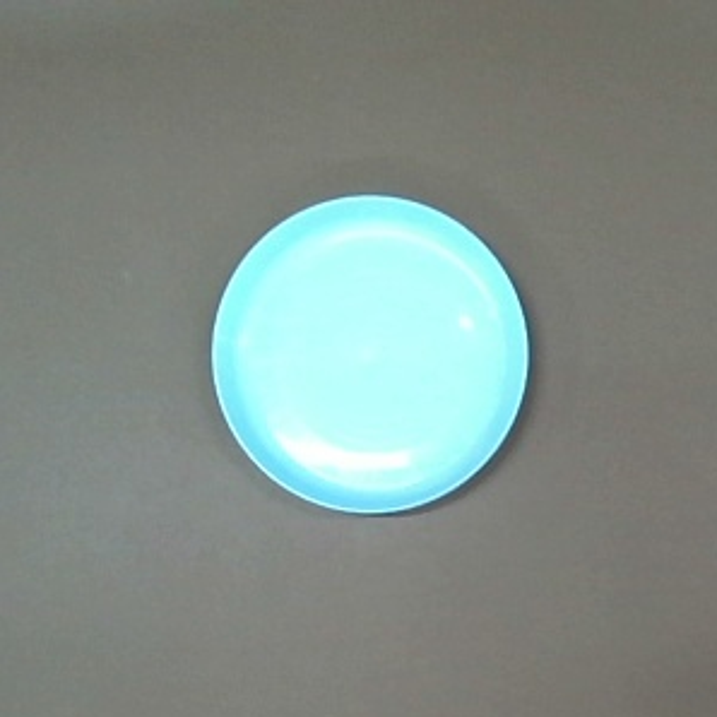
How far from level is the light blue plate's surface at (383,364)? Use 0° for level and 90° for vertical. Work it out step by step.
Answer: Normal (right, down, forward): x=-0.18, y=-0.20, z=-0.96
Up: x=-0.18, y=-0.20, z=-0.96
Result: 0°
